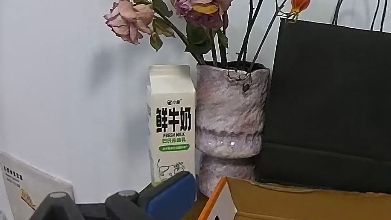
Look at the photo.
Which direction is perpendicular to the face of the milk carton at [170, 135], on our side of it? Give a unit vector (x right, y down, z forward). (0.23, 0.25, -0.94)
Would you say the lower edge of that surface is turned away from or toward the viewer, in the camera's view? Away
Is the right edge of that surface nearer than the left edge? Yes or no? No
